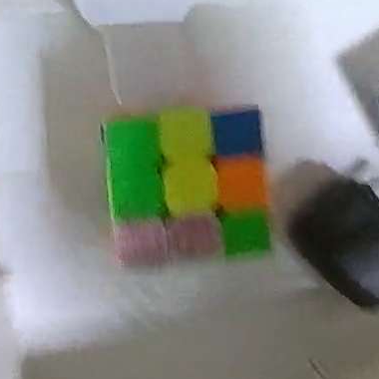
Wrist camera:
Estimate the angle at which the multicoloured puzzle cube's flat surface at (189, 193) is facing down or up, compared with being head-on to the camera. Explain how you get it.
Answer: Normal (right, down, forward): x=0.16, y=0.08, z=-0.98
Result: Down by 5°
